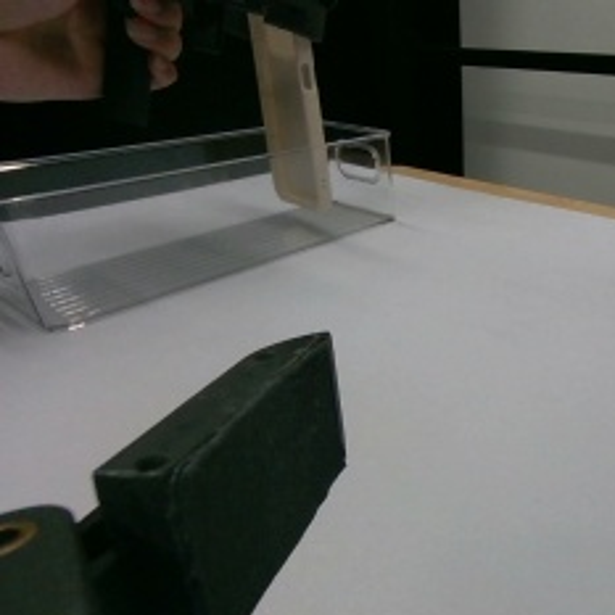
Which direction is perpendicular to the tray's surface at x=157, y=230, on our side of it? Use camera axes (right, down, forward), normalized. (0.59, 0.34, -0.73)
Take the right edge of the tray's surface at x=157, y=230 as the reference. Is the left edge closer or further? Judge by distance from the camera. closer
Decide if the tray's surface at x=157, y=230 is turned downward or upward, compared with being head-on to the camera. downward
